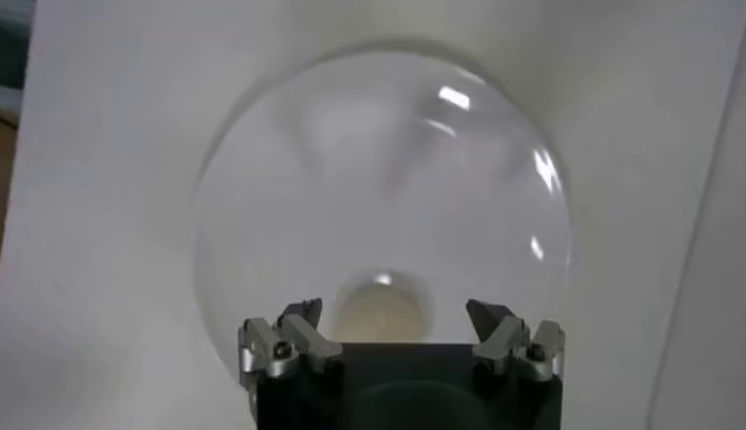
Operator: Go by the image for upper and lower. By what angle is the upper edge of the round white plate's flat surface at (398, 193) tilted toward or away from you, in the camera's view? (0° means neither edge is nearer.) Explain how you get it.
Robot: Normal (right, down, forward): (0.13, 0.12, -0.98)
Result: 4° toward me
